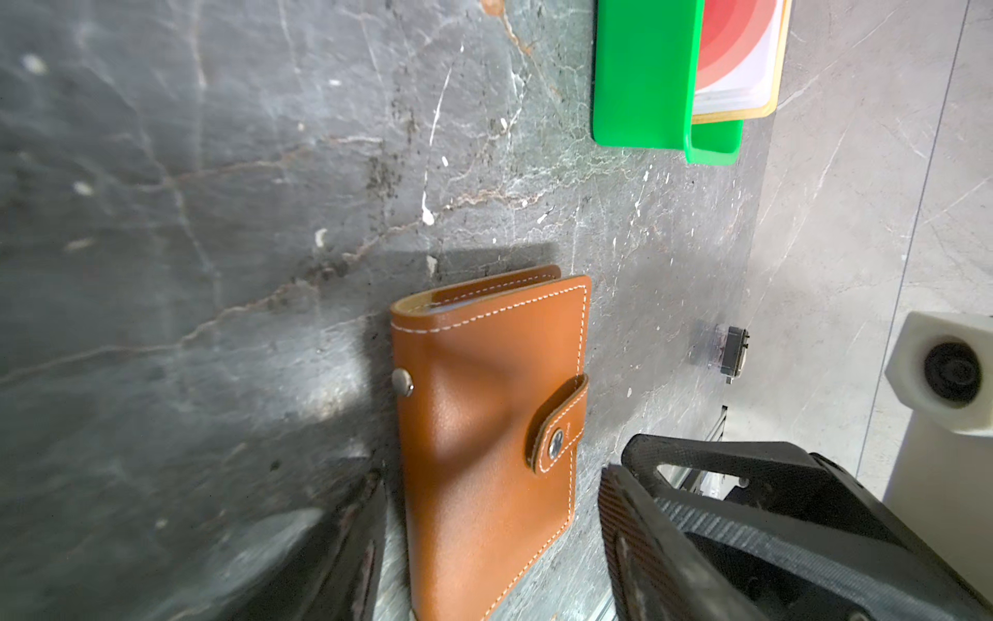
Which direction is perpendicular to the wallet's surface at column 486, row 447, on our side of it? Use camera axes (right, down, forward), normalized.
(0.71, 0.21, -0.67)

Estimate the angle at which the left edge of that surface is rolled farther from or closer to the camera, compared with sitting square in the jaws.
45 degrees closer to the camera

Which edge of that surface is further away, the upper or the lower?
The lower edge

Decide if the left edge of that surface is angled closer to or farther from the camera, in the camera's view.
Closer to the camera

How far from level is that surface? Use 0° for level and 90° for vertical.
2 degrees

